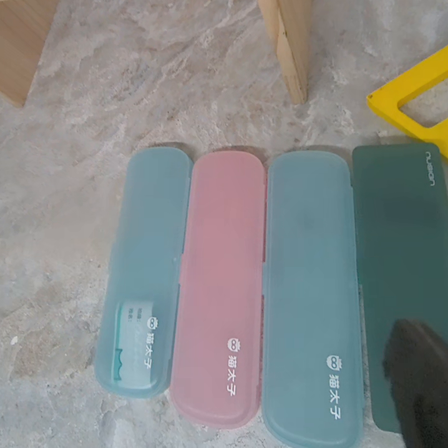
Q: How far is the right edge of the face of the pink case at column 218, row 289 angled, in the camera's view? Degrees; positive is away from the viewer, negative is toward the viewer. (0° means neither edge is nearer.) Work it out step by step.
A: Normal (right, down, forward): [-0.32, -0.12, -0.94]
Result: -19
